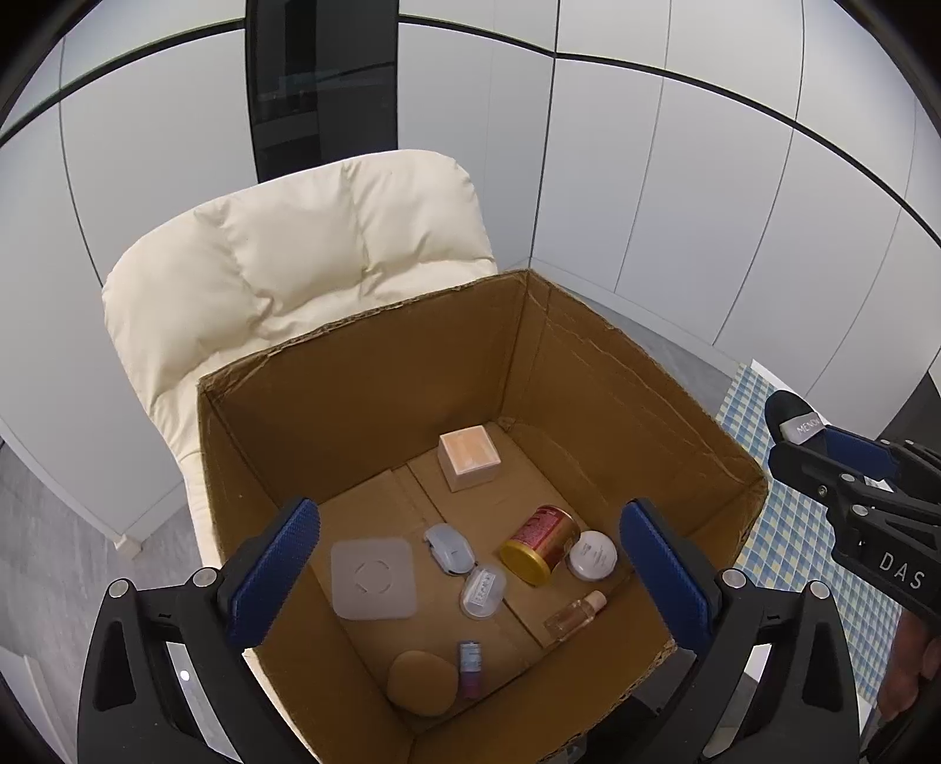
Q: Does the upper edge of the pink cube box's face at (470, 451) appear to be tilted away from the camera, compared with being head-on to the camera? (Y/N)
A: Y
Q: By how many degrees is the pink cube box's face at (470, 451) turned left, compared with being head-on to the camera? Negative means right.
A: -11
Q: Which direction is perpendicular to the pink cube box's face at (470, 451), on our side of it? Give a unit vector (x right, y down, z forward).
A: x=0.16, y=-0.65, z=-0.74
